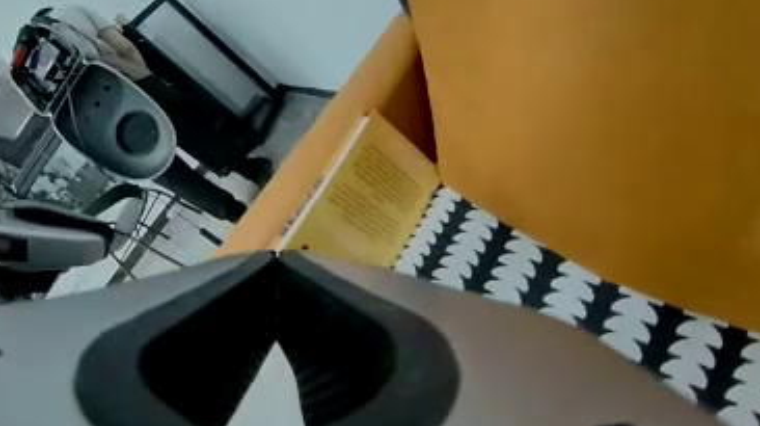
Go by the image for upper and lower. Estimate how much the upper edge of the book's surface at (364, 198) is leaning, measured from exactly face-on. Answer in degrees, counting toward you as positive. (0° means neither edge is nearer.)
15
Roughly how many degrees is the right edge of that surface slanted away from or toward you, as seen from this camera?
away from me by 34°
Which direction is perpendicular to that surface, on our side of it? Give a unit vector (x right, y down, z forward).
(0.58, 0.24, -0.78)
